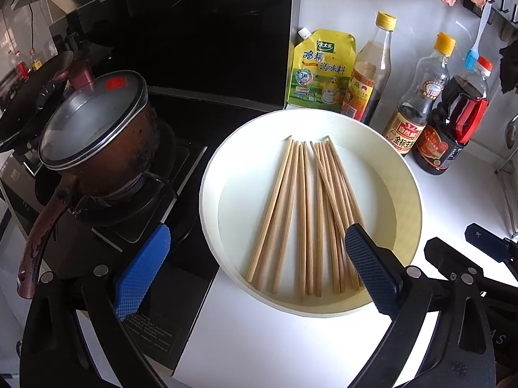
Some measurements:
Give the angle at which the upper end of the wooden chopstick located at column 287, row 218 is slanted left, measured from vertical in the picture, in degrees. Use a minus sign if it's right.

-9

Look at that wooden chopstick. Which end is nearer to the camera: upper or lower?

The lower end

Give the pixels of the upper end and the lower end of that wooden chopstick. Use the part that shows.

column 297, row 142 and column 274, row 293

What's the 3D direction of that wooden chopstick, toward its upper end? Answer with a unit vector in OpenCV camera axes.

[0.20, -0.86, 0.47]

